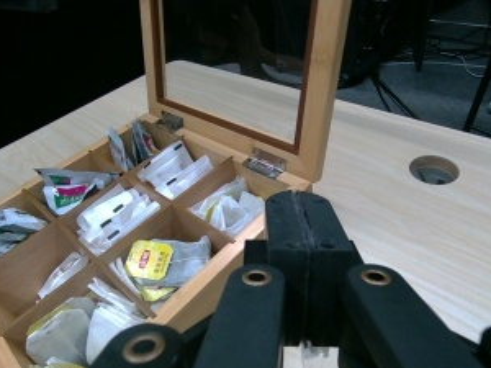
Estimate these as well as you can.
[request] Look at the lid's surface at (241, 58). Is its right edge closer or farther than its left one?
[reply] closer
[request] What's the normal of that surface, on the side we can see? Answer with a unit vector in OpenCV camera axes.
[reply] x=-0.64, y=0.27, z=-0.72
